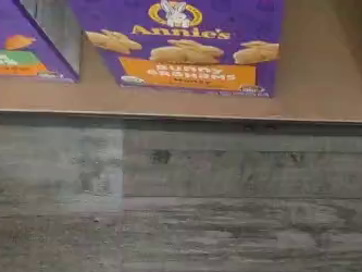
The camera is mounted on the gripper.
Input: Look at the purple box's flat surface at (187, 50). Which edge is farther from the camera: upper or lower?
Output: Lower.
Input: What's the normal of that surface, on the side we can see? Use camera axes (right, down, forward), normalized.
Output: x=-0.05, y=0.97, z=-0.23
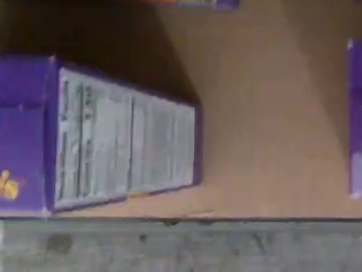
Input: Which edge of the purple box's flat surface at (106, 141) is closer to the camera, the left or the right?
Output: Left.
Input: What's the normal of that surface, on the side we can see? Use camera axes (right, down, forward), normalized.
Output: x=0.97, y=0.03, z=-0.24
